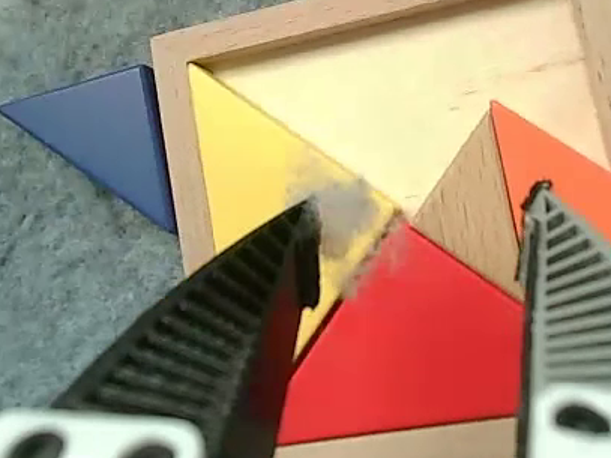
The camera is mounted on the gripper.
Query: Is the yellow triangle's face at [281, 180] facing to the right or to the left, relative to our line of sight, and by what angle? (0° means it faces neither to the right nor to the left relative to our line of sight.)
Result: To the left by 19°
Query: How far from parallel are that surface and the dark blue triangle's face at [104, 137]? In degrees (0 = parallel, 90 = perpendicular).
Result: 1°
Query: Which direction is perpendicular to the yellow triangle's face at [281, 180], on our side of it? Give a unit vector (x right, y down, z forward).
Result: [-0.29, 0.06, -0.96]
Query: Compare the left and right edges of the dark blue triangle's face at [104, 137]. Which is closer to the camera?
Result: The right edge
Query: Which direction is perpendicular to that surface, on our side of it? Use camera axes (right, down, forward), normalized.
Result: [-0.27, 0.04, -0.96]
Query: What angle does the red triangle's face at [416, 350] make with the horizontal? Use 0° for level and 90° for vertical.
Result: 1°
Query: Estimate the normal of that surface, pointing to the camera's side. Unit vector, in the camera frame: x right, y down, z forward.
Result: [-0.28, 0.05, -0.96]
